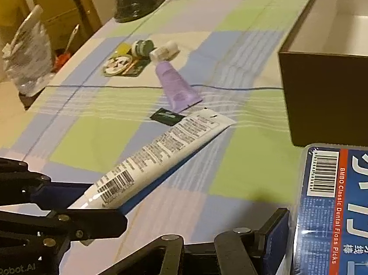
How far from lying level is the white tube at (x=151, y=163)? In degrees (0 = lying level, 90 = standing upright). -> 2°
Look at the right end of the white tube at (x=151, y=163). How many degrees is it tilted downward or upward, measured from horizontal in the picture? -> Upward by 37°
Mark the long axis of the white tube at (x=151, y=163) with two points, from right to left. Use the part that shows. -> (x=226, y=110) and (x=79, y=221)
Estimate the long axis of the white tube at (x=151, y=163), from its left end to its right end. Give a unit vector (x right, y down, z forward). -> [0.81, -0.54, 0.24]
